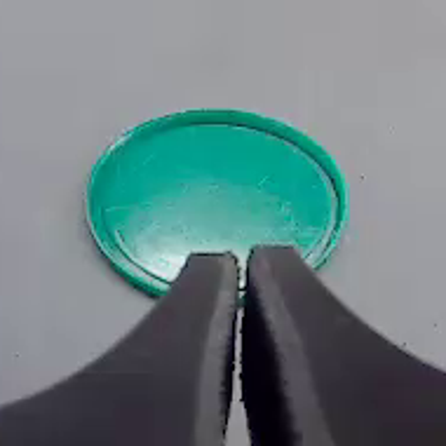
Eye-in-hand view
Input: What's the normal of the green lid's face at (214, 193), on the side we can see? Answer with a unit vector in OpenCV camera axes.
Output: x=0.02, y=-0.56, z=-0.83
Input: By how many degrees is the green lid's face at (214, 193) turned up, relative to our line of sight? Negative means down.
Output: 37
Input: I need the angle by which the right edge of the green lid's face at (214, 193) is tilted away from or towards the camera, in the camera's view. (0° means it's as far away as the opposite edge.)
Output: Away from the camera by 1 degree.
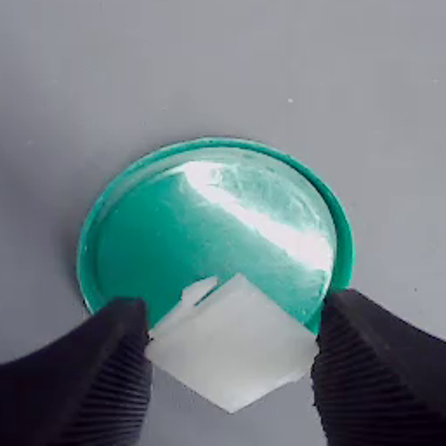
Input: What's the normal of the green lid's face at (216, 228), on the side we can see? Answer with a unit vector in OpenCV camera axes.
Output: x=0.13, y=0.20, z=-0.97
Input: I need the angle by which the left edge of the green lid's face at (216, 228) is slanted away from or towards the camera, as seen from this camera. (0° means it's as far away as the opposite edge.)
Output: Towards the camera by 7 degrees.
